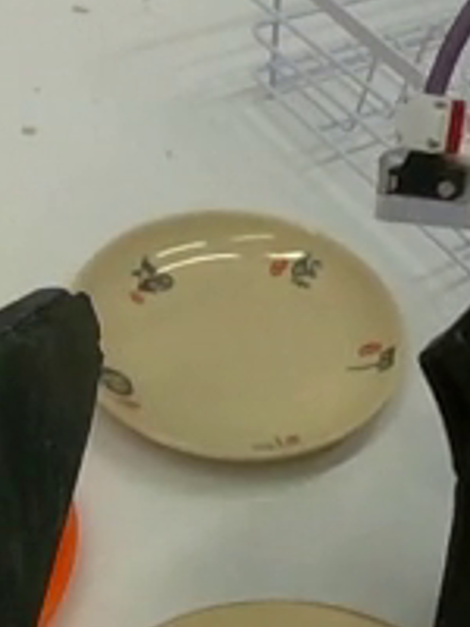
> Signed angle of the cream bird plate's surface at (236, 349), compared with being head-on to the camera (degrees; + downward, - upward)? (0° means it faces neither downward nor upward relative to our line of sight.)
-42
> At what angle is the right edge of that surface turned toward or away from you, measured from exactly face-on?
away from me by 8 degrees
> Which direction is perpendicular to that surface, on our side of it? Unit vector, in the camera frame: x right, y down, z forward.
(0.11, -0.68, -0.72)
